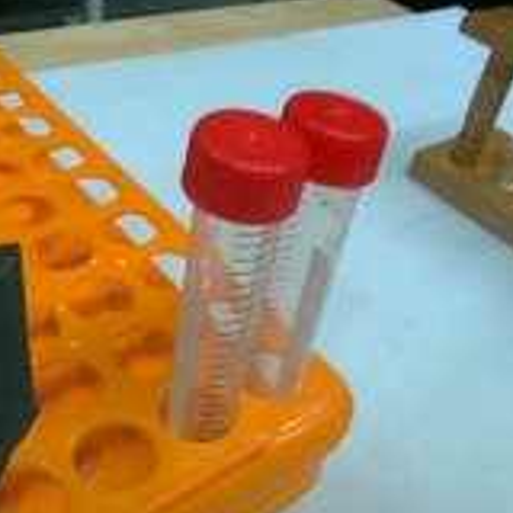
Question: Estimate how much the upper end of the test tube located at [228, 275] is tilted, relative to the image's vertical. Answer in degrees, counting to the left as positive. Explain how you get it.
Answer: Ends: upper [256, 112]; lower [198, 441]
Result: -10

